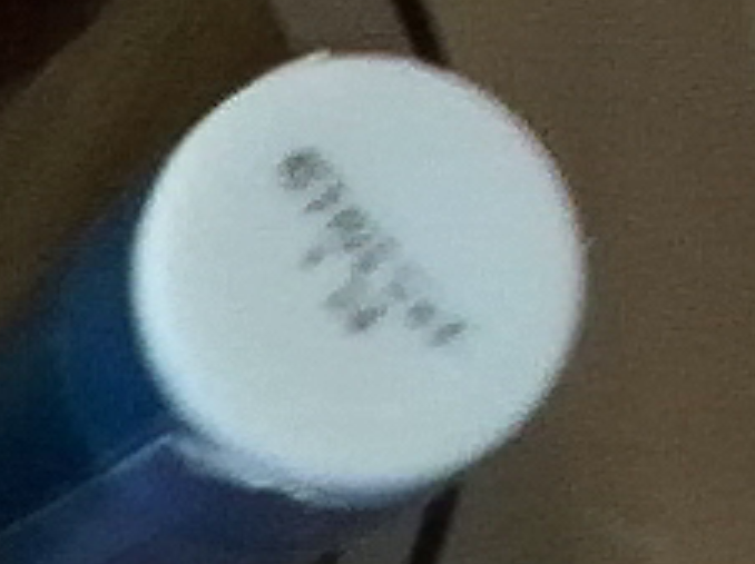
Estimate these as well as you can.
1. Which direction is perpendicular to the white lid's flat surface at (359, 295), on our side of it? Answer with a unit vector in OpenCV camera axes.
[0.37, -0.33, -0.87]
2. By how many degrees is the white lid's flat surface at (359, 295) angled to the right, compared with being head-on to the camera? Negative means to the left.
23
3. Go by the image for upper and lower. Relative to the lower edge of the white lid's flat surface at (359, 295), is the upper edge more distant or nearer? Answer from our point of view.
More distant
